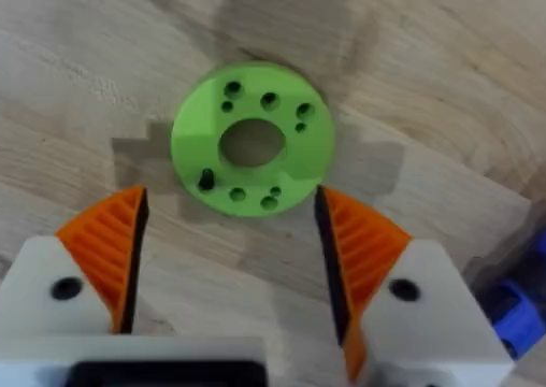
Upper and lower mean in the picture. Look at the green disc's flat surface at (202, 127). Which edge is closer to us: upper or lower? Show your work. Normal (right, down, forward): (0.09, 0.50, -0.86)
Result: upper
